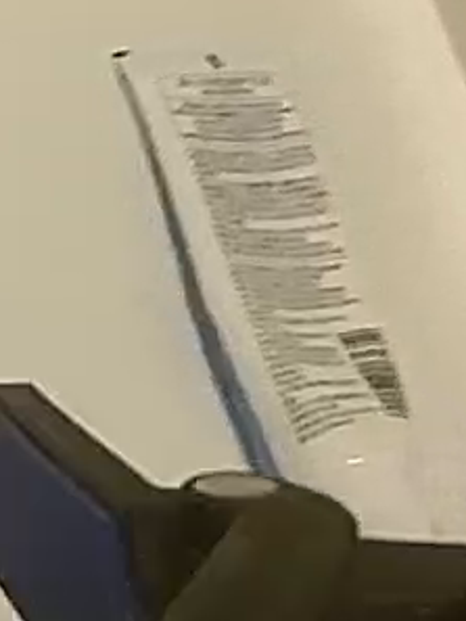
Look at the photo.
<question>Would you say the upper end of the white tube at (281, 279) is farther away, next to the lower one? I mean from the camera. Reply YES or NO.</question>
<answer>YES</answer>
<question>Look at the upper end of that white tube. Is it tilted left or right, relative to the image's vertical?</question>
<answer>left</answer>
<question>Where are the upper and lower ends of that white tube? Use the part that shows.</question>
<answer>(179, 26) and (373, 535)</answer>
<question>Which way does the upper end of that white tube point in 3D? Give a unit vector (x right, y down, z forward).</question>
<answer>x=-0.30, y=-0.80, z=0.53</answer>
